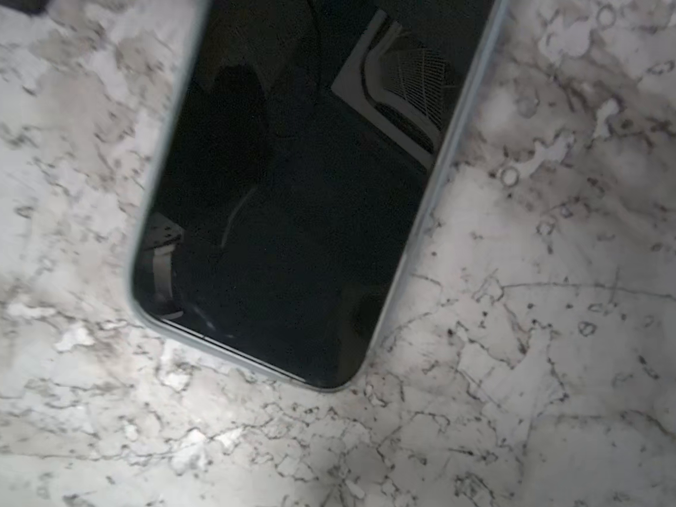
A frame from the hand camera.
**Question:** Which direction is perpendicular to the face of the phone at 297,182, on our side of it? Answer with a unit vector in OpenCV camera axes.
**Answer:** (0.01, -0.06, -1.00)

